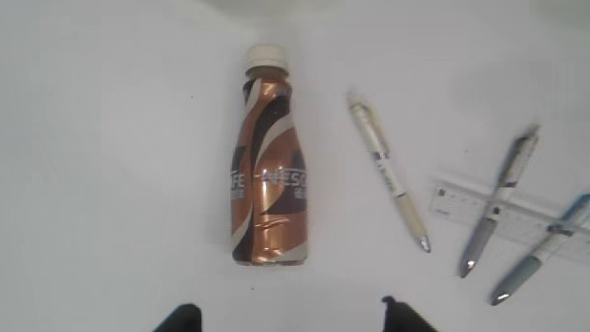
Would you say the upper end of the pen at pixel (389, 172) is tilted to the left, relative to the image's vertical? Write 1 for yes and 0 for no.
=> 1
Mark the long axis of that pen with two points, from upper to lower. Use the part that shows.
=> (351, 91) and (427, 253)
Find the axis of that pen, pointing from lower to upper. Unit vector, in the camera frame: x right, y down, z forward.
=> [-0.43, -0.90, 0.05]
